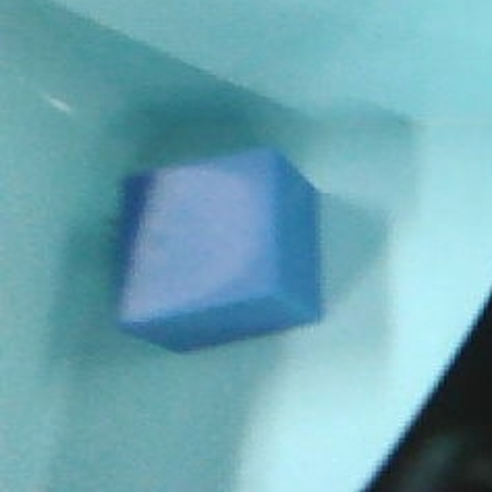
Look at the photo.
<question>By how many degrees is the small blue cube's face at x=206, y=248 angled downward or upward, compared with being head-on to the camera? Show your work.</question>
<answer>Normal (right, down, forward): [-0.35, -0.28, -0.89]
Result: Up by 18°</answer>
